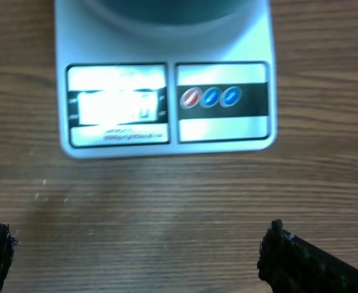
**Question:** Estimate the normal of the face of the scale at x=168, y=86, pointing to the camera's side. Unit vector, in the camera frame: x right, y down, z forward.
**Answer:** (0.23, 0.01, -0.97)

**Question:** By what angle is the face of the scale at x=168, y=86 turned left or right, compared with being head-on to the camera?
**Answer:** Right by 11°

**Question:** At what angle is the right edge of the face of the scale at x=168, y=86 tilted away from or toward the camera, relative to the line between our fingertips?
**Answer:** Away by 5°

